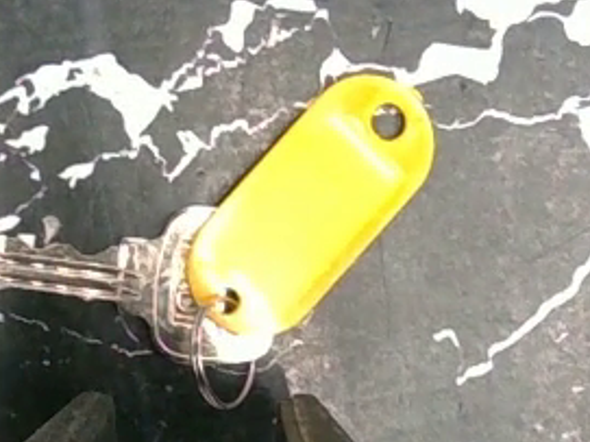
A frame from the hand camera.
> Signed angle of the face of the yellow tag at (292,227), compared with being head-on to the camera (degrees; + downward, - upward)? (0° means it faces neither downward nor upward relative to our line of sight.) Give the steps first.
Normal (right, down, forward): (0.12, 0.04, -0.99)
Result: 3
